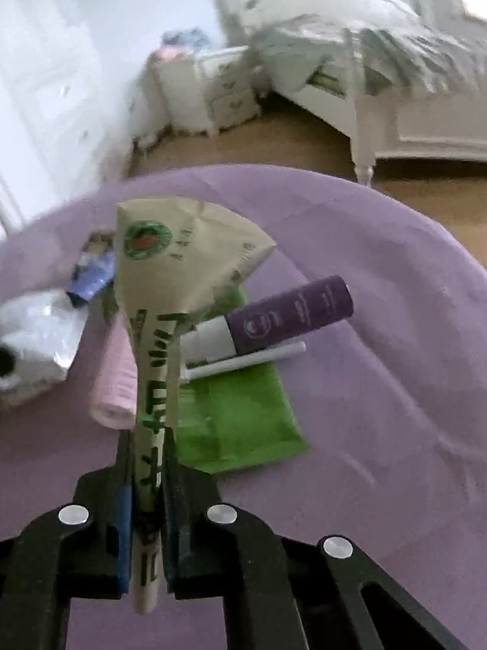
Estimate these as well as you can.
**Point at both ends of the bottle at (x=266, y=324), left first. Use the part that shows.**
(x=181, y=355) and (x=349, y=293)

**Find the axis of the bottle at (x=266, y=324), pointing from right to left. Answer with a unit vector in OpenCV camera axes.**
x=-0.94, y=0.34, z=0.00

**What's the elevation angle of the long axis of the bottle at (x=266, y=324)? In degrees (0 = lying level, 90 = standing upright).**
7 deg

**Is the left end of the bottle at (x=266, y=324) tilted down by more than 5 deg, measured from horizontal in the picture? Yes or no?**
yes

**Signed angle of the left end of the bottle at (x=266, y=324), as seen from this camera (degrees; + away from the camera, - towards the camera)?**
-3

